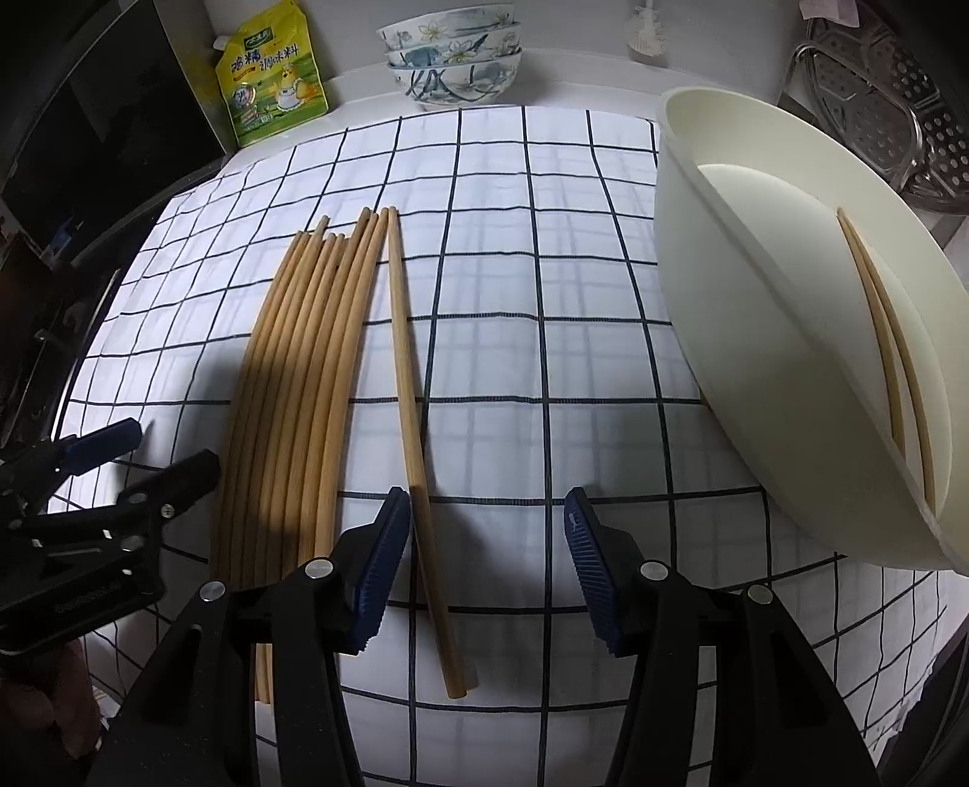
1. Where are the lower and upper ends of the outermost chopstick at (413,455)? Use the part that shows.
(456,698) and (394,207)
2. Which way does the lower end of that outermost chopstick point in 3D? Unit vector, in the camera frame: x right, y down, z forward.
x=0.18, y=0.89, z=-0.42
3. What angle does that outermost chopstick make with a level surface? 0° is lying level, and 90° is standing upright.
0 degrees
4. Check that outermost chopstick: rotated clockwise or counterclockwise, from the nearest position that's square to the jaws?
counterclockwise
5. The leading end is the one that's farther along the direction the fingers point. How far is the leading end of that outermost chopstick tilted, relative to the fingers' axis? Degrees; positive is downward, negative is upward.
-53
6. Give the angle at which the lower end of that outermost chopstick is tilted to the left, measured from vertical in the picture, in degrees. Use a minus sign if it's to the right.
-7
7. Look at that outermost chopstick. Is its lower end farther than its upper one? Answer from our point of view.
no
